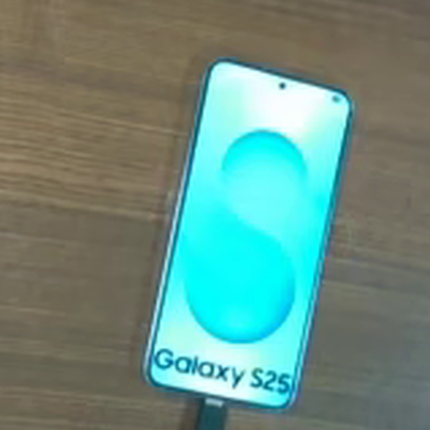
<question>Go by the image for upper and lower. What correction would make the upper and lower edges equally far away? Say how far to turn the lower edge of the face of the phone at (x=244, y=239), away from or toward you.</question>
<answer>turn it 5° away from me</answer>
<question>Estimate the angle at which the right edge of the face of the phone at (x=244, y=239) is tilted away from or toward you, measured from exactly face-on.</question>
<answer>18° away from me</answer>
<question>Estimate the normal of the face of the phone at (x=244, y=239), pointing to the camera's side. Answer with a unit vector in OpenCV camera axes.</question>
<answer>(0.28, -0.10, -0.95)</answer>
